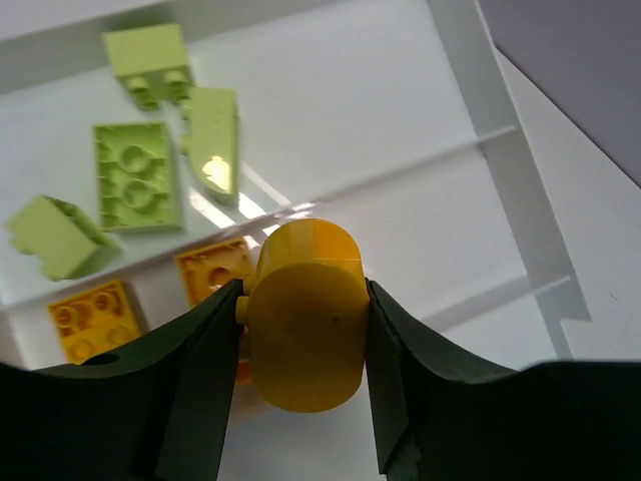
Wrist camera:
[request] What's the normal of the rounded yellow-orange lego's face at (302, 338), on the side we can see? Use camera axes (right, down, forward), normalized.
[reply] x=0.03, y=0.34, z=-0.94
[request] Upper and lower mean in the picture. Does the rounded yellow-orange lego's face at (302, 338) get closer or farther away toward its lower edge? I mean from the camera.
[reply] farther away
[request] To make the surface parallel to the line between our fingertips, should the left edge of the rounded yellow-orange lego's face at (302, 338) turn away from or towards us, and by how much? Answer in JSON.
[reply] {"turn": "away", "degrees": 2}
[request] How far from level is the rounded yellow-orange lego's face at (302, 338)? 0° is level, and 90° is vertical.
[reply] 24°
